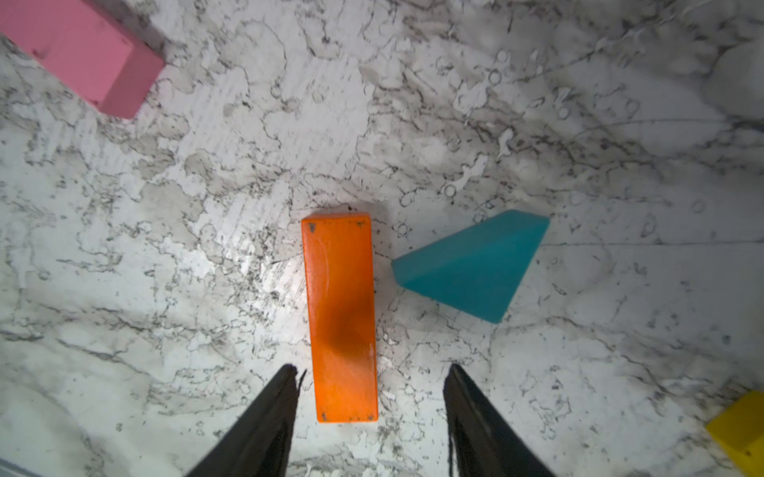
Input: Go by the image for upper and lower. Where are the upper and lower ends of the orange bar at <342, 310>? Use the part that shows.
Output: <336, 213> and <349, 426>
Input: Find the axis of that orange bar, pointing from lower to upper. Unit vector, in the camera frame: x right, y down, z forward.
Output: (-0.04, -0.98, -0.19)
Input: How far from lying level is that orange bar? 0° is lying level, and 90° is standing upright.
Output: 1 degree
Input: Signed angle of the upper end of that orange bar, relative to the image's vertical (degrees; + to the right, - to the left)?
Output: -4
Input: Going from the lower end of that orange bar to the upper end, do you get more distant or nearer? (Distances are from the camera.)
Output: nearer
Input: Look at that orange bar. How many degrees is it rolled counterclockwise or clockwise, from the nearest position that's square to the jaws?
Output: 3 degrees CCW
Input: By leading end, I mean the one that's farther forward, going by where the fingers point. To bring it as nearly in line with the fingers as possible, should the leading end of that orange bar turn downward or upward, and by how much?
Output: turn it 74 degrees down
